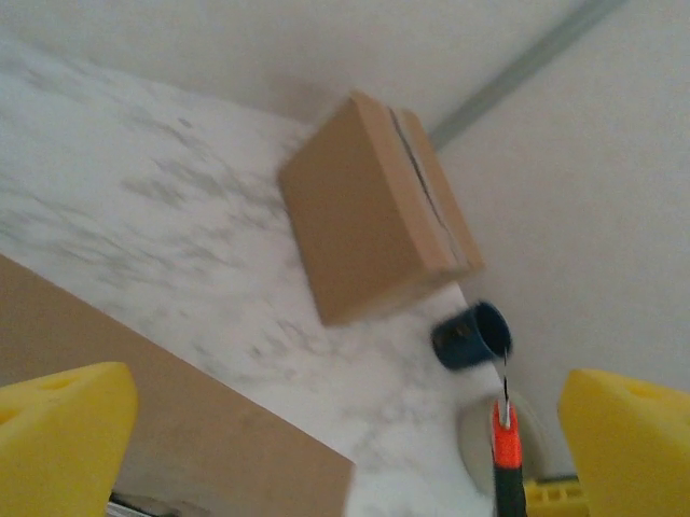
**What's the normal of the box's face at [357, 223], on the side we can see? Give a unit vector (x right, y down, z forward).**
(-0.68, -0.02, -0.73)

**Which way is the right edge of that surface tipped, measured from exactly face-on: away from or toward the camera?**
Toward the camera.

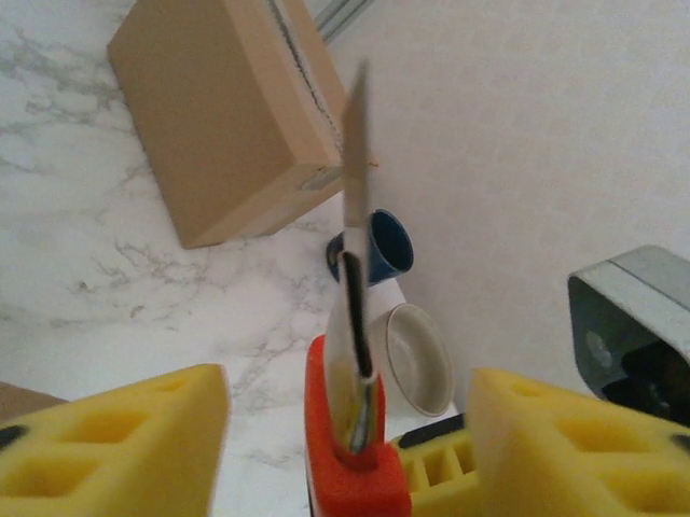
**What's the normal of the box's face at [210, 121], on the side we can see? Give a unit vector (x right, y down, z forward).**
(-0.52, 0.14, -0.84)

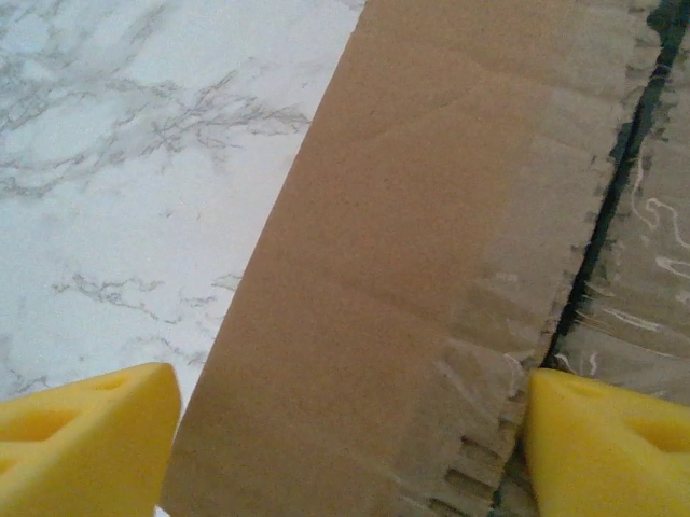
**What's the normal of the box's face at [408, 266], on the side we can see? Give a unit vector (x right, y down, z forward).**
(-0.24, -0.15, -0.96)

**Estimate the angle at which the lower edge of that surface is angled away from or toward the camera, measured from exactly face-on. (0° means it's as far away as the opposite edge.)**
Toward the camera by 8°.

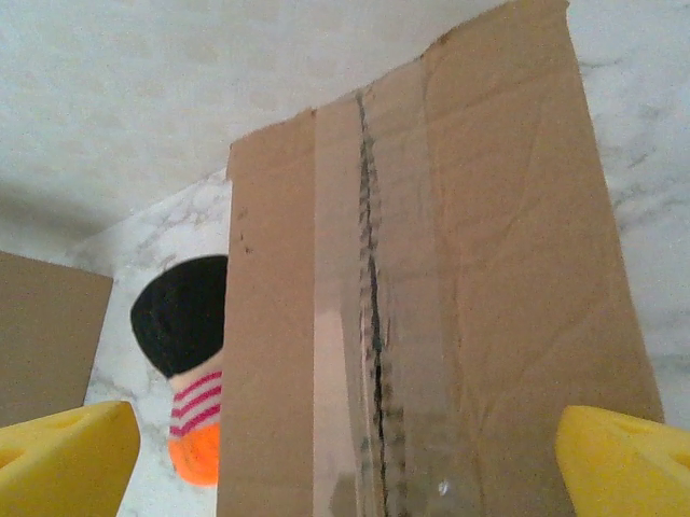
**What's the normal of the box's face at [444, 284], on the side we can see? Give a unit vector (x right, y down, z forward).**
(-0.52, -0.24, -0.82)

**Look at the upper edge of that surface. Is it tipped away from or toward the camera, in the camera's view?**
Away from the camera.

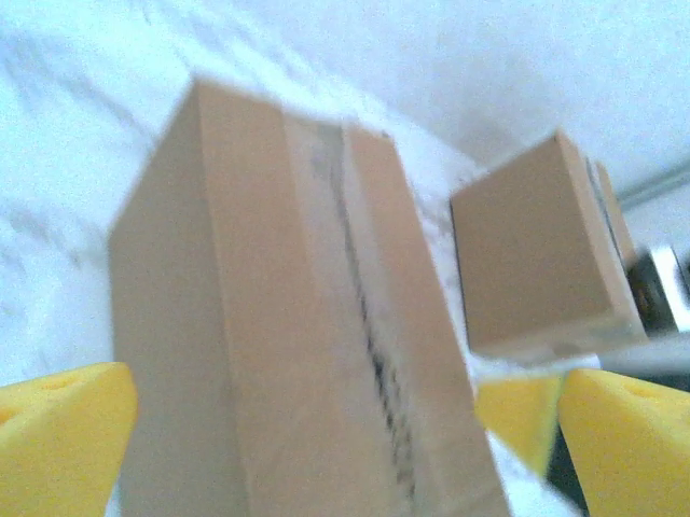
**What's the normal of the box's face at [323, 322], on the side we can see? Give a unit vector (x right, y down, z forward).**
(0.60, -0.37, -0.71)

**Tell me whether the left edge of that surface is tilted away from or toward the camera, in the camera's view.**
Toward the camera.

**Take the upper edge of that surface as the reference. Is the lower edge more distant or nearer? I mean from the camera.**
Nearer.

